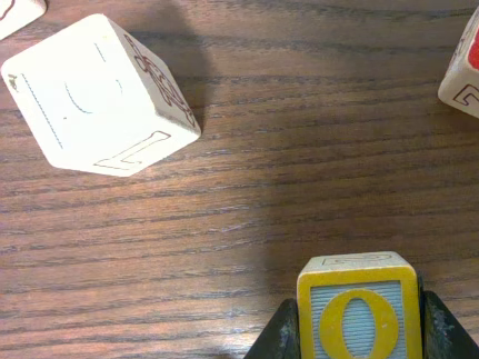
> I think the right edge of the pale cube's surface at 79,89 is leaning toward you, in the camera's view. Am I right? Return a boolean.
True
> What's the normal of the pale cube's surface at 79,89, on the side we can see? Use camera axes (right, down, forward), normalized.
[-0.27, -0.04, -0.96]
